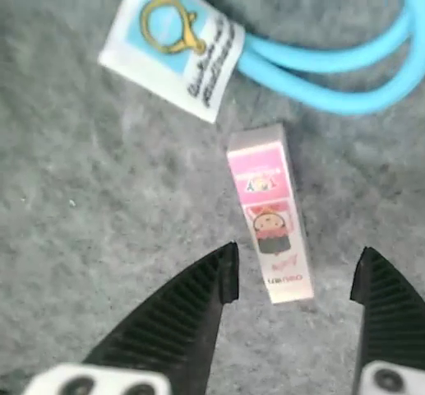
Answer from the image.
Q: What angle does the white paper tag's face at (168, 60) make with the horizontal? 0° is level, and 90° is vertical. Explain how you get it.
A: Normal (right, down, forward): (0.31, 0.11, -0.94)
Up: (-0.17, 0.46, -0.87)
Result: 35°
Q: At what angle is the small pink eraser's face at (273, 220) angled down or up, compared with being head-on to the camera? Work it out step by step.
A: Normal (right, down, forward): (-0.15, 0.51, -0.85)
Result: 34° down
